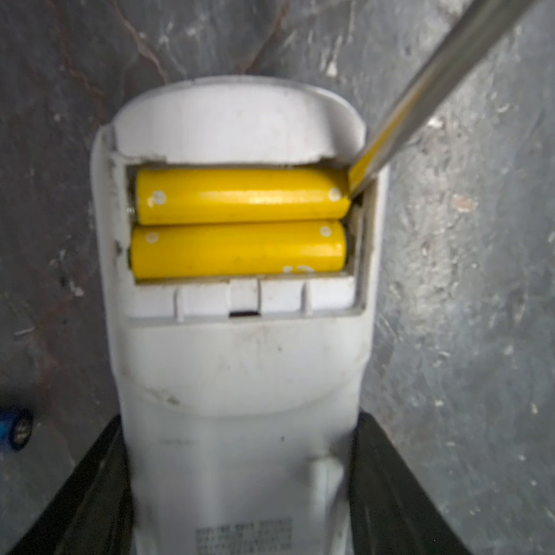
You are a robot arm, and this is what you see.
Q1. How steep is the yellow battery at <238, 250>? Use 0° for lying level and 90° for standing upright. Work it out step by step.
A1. Ends: right <345, 246>; left <131, 253>
Axis, left to right (right, down, forward): [0.99, -0.04, 0.14]
Up: [0.06, 0.38, -0.92]
Result: 5°

